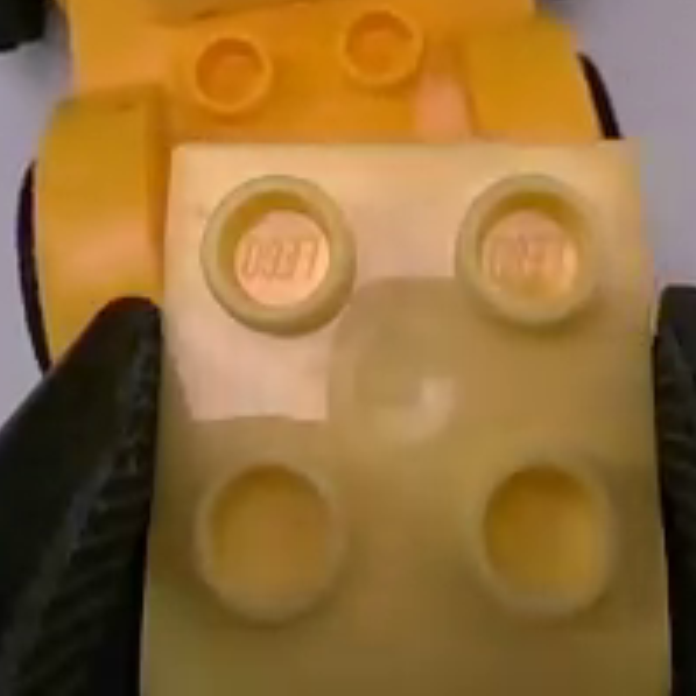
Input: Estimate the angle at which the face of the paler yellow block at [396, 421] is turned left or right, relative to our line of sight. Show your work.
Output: Normal (right, down, forward): [-0.06, -0.02, -1.00]
Result: 2° left
